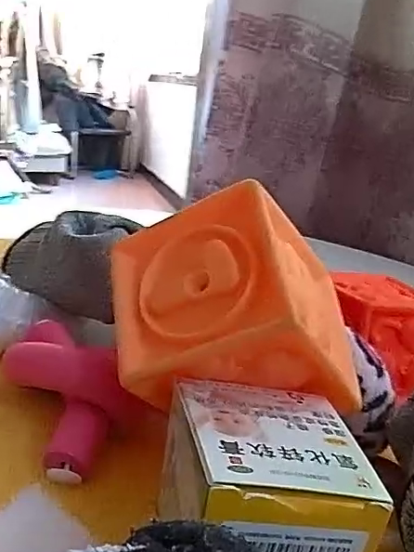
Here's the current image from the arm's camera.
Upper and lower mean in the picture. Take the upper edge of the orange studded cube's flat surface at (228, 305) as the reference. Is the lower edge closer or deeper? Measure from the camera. Closer
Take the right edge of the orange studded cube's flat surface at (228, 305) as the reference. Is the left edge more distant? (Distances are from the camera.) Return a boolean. True
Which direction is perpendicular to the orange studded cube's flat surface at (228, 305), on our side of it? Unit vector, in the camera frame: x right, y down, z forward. x=-0.51, y=-0.49, z=-0.71
